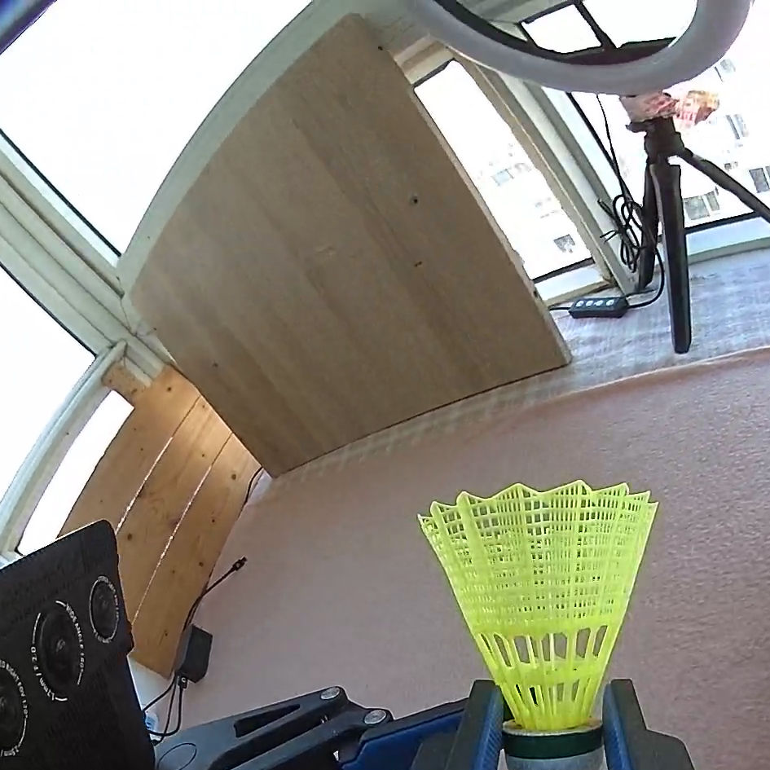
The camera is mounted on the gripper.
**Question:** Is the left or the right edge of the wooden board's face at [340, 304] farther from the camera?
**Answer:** the left edge

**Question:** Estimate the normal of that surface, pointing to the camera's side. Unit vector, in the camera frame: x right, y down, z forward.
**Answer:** [-0.49, 0.53, -0.69]

